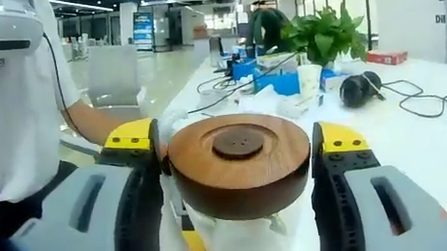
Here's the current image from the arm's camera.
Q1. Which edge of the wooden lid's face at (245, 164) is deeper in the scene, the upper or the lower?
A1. Upper

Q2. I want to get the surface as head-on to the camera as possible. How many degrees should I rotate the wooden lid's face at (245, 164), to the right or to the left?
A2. Turn it right by 5°

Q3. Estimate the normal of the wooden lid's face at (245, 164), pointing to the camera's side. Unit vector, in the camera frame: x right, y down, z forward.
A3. (-0.10, -0.81, -0.58)

